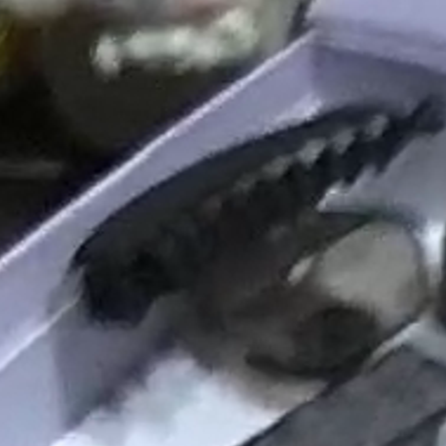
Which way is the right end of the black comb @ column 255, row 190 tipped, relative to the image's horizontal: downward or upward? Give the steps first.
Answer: Ends: right column 436, row 97; left column 76, row 288
Result: Up.
